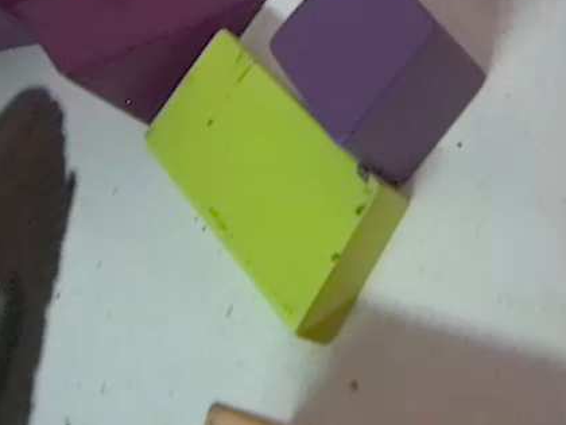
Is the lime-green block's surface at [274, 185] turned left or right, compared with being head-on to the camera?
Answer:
left
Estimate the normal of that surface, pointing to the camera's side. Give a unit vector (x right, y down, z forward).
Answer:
x=-0.51, y=-0.21, z=-0.84
